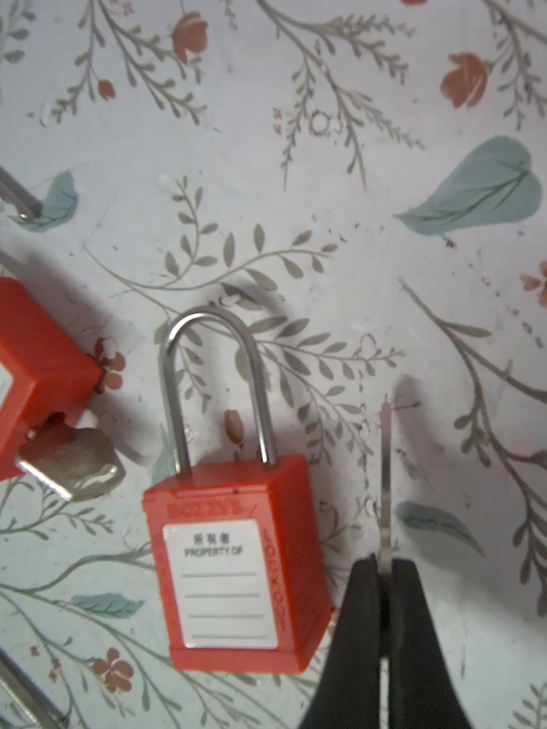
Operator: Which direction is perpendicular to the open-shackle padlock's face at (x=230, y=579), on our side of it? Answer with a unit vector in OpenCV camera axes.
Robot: (-0.47, 0.13, -0.87)
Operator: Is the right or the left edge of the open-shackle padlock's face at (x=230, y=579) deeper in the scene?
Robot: Left
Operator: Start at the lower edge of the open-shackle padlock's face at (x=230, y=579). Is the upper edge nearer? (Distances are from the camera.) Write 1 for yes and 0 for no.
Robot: 1
